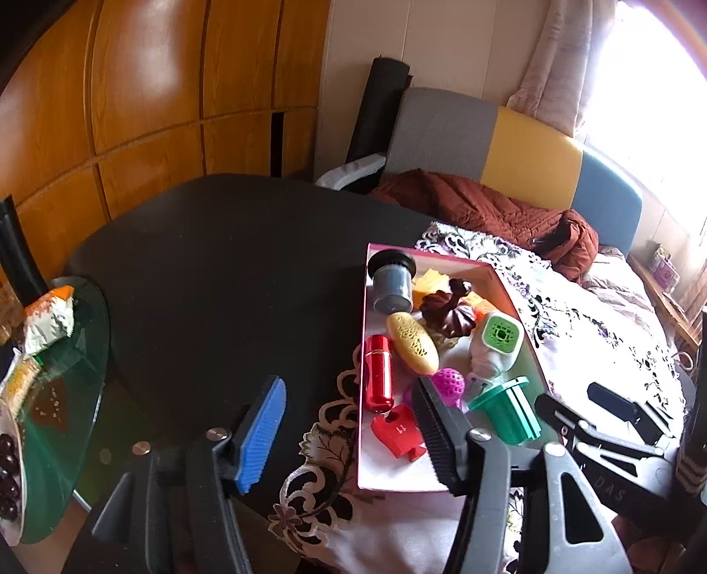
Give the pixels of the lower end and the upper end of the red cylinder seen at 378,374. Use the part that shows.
378,413 and 377,334
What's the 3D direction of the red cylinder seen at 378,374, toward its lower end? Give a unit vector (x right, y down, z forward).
[-0.03, 0.66, -0.75]
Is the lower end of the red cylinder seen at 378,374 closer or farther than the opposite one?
Closer
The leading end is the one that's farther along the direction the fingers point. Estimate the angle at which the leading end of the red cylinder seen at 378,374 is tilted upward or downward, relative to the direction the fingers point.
Upward by 31°
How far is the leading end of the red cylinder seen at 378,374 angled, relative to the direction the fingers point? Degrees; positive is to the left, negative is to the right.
-4
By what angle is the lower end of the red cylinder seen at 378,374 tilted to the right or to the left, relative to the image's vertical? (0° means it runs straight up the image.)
To the right by 1°
